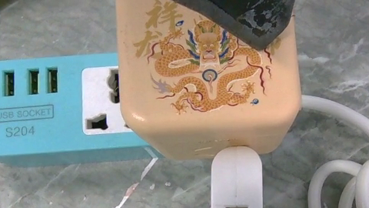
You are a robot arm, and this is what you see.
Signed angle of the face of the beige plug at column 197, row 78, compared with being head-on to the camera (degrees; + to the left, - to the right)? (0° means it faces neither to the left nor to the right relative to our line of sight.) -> 8
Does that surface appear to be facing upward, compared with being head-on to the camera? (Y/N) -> Y
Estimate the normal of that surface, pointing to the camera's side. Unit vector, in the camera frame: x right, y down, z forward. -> (-0.17, -0.28, -0.94)
